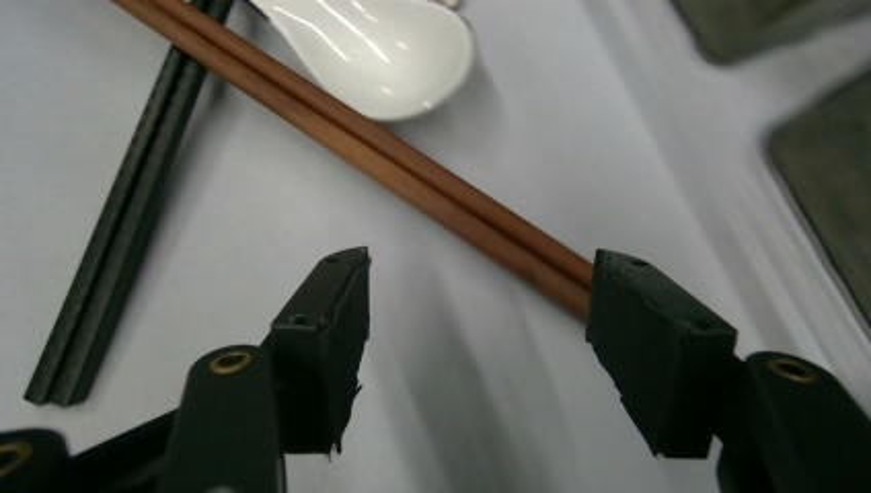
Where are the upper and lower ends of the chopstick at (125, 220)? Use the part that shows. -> (188, 55) and (55, 404)
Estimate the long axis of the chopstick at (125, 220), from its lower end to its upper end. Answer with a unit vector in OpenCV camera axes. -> [0.25, -0.95, 0.16]
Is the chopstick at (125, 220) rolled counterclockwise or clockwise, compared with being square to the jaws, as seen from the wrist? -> CW
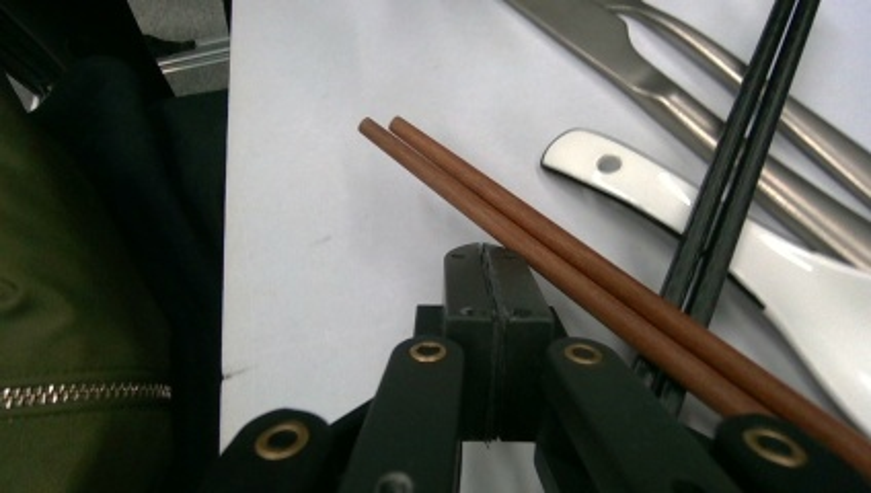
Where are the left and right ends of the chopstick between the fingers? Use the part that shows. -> (365, 117) and (864, 481)
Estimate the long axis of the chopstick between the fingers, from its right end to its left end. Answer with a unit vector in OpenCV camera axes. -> [-0.74, -0.59, 0.33]
